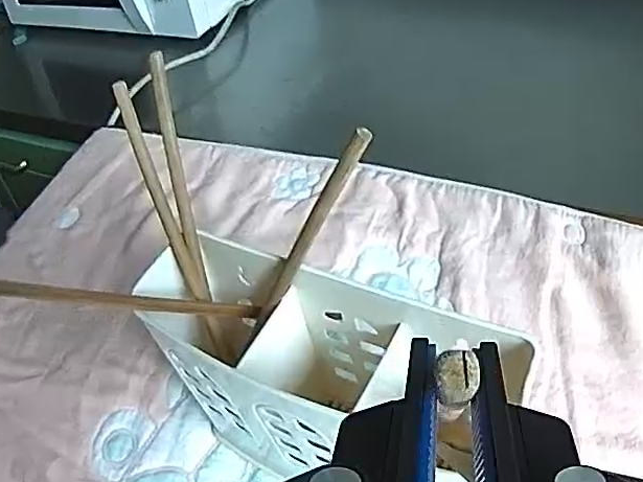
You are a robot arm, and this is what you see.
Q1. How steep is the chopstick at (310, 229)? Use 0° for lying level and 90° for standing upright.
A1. 58 degrees

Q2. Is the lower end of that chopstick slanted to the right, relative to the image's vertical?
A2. no

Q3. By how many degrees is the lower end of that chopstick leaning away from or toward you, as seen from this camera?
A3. 40 degrees away from me

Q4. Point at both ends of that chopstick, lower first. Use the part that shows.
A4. (255, 331) and (366, 129)

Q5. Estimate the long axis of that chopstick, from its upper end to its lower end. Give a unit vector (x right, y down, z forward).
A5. x=-0.39, y=0.68, z=0.63

